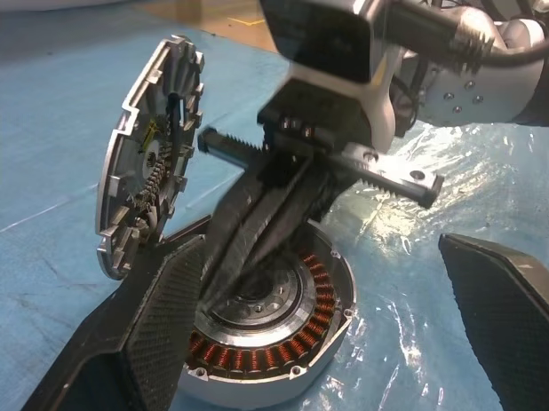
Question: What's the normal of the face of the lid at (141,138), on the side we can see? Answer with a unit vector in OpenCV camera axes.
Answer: x=0.95, y=0.29, z=-0.06

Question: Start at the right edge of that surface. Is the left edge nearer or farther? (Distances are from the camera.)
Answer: Nearer.

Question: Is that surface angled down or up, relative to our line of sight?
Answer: Down.

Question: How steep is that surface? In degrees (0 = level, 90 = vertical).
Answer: 83 degrees.

